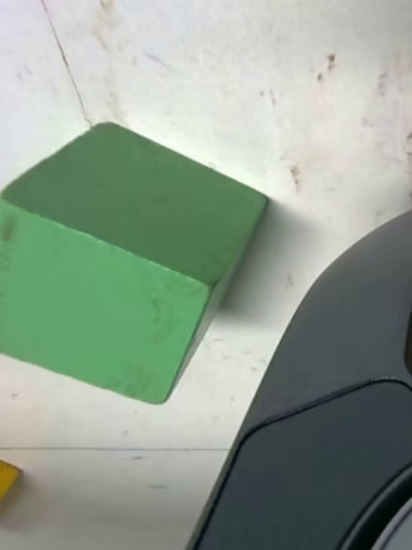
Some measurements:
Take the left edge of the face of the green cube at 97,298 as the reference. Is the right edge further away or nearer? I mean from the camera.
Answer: nearer
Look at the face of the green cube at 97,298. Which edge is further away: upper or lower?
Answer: lower
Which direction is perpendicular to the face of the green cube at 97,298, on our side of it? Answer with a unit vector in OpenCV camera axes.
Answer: x=-0.31, y=0.55, z=-0.78
